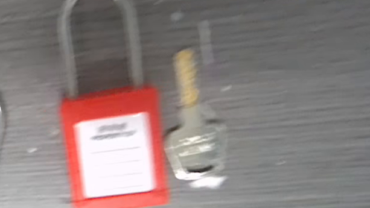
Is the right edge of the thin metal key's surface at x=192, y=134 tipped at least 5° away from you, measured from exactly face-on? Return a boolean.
true
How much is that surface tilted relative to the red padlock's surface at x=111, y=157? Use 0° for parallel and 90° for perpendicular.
1°
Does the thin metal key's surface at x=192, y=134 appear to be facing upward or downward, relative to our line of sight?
down
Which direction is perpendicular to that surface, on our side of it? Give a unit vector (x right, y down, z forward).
(0.23, 0.15, -0.96)
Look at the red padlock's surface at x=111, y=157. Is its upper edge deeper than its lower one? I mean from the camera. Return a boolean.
false
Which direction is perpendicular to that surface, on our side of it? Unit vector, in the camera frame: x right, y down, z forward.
(0.24, 0.17, -0.96)
